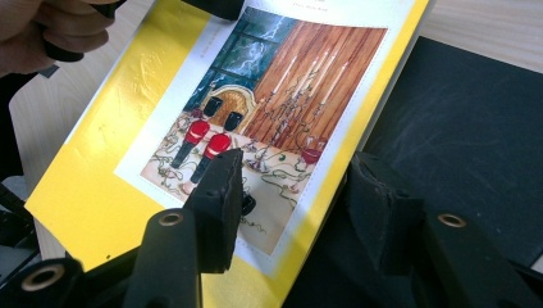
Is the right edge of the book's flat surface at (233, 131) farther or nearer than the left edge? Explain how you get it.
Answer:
Normal (right, down, forward): x=-0.32, y=-0.33, z=-0.89
Result: Nearer.
